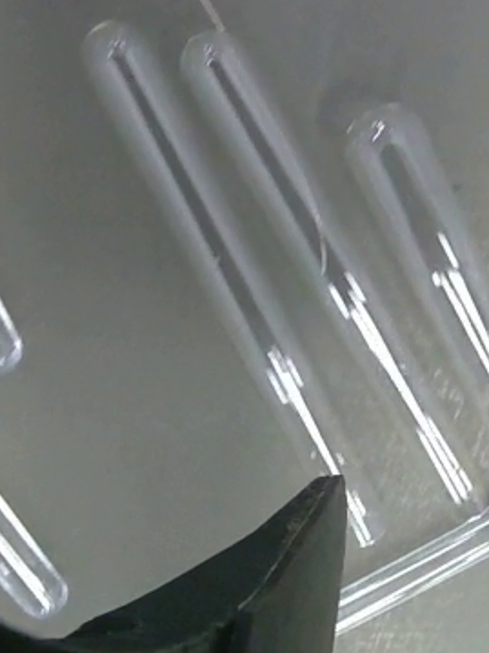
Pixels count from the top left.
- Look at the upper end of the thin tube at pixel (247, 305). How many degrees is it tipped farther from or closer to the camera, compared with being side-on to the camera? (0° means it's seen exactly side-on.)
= 20 degrees closer
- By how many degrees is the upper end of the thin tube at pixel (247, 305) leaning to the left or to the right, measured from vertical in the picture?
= 29 degrees left
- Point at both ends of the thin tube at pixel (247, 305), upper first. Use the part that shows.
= (96, 27) and (377, 540)
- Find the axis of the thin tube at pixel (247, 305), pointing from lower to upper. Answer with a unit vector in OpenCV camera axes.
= [-0.45, -0.83, -0.32]
